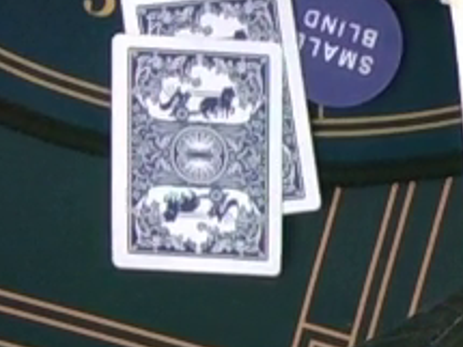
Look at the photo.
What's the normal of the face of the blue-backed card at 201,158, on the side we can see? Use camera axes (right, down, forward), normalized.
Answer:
[-0.53, 0.12, -0.84]
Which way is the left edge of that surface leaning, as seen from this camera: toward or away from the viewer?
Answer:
Away.
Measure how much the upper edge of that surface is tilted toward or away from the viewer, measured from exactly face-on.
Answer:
8 deg toward.
